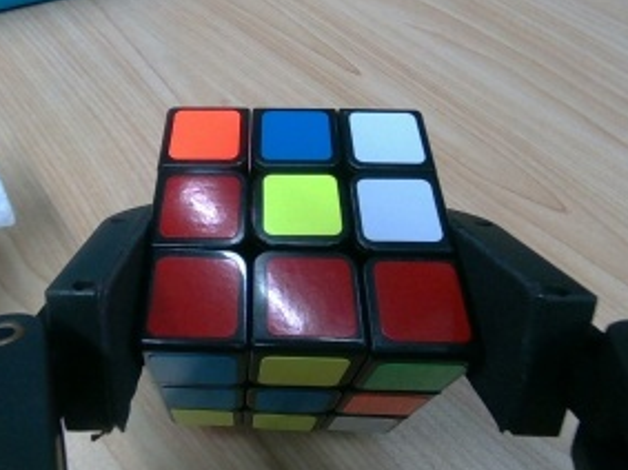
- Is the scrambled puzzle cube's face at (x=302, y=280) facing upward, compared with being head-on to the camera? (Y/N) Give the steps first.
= Normal (right, down, forward): x=0.14, y=-0.54, z=-0.83
Result: Y
